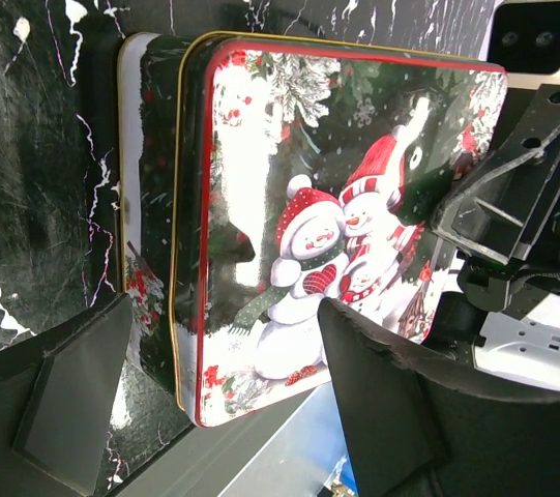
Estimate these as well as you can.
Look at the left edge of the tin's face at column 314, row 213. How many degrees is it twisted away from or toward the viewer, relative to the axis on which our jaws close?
30 degrees toward the viewer
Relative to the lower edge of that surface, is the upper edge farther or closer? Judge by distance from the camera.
Closer
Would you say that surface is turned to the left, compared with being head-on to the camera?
No
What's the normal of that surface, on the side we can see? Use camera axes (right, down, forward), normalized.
(0.58, 0.40, -0.70)
